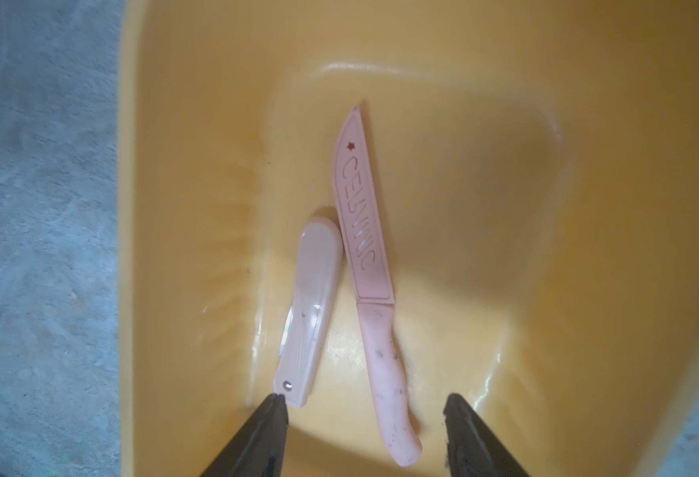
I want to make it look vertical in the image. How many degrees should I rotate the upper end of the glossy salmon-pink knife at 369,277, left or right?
turn it right by 9°
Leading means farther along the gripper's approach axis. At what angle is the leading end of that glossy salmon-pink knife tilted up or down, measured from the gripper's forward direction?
up by 70°
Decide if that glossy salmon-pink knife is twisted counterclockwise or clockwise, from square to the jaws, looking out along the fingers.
counterclockwise
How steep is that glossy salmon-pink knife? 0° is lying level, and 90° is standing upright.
3°
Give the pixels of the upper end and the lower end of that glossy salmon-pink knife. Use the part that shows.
342,109 and 400,467
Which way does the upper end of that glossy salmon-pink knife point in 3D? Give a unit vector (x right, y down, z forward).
x=-0.18, y=-0.98, z=-0.06
